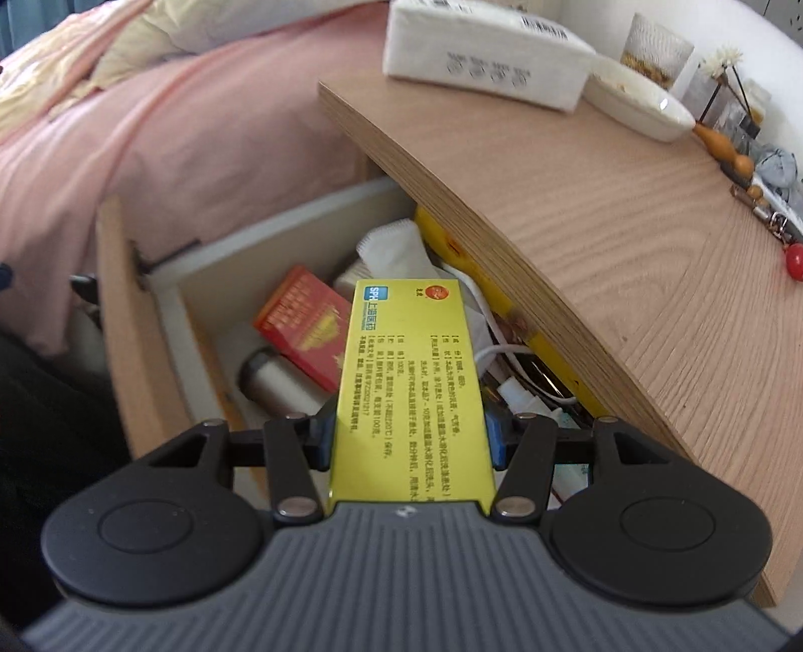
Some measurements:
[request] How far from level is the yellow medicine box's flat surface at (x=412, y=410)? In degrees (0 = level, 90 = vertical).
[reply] 18°
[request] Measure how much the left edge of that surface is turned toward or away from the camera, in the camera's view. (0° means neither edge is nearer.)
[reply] 1° toward the camera
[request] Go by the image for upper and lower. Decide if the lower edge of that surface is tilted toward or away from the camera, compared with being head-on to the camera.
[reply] toward the camera
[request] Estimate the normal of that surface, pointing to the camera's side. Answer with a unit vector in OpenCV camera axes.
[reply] [0.00, -0.74, -0.67]
